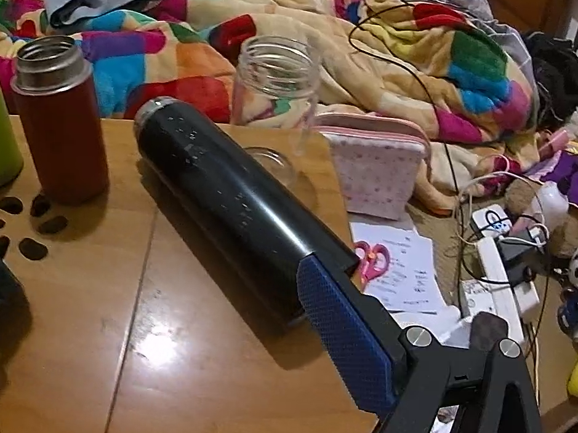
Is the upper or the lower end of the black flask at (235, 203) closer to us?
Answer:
The lower end.
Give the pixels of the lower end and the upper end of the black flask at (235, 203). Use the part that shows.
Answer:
(320, 303) and (147, 104)
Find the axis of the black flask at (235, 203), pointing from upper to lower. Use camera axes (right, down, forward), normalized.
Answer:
x=0.64, y=0.67, z=-0.37
